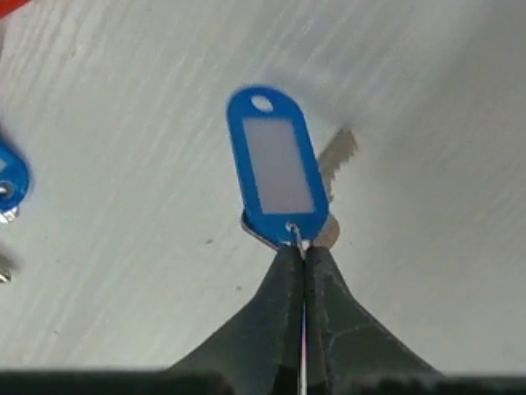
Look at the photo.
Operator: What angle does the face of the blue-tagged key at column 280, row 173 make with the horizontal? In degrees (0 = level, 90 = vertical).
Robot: 66°
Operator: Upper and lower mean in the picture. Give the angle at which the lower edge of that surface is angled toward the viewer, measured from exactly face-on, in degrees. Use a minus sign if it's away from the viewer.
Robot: 39
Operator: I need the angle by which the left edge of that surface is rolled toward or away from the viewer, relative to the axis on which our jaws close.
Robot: toward by 17°
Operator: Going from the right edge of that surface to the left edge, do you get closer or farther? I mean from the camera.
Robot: closer
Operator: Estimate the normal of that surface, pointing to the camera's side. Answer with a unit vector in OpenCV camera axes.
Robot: x=0.23, y=-0.58, z=-0.78
